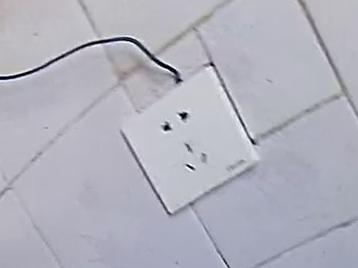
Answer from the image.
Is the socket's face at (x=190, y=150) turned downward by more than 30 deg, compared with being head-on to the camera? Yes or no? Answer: no
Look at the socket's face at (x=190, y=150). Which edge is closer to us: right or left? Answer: right
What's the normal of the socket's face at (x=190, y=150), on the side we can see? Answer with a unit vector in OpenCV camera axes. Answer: [-0.49, 0.22, -0.84]
